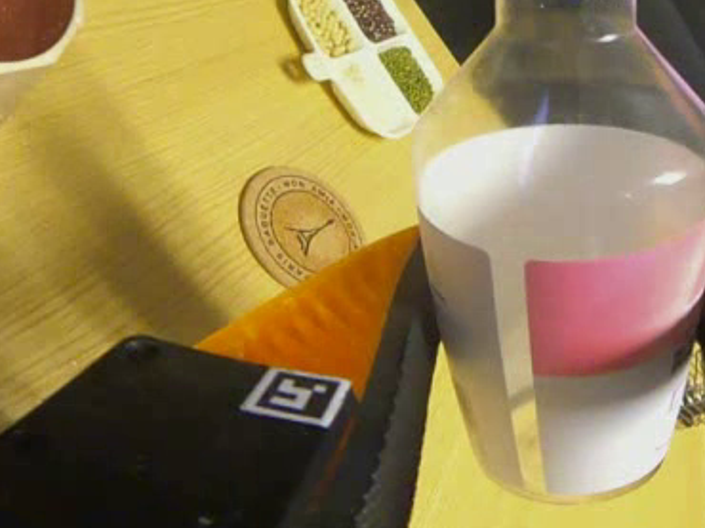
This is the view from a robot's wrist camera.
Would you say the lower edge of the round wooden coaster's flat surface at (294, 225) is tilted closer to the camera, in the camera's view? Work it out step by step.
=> Normal (right, down, forward): [0.64, -0.30, -0.71]
Result: Yes.
